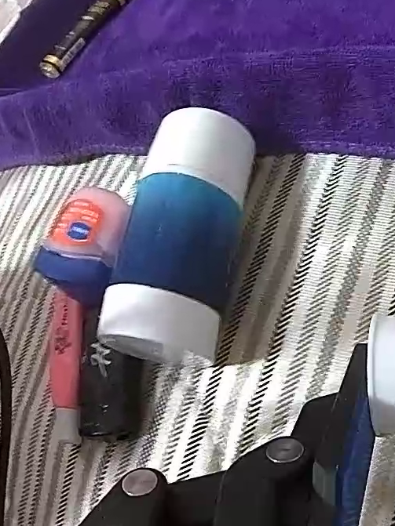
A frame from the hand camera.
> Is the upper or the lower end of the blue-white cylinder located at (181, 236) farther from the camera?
upper
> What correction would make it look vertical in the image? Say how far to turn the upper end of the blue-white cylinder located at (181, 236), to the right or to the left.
turn it 14° left
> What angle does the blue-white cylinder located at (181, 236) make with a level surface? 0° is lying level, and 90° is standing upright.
1°
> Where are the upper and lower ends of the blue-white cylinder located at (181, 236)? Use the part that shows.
(218, 112) and (155, 362)
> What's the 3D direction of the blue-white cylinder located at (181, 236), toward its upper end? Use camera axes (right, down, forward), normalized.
x=0.22, y=-0.93, z=0.31
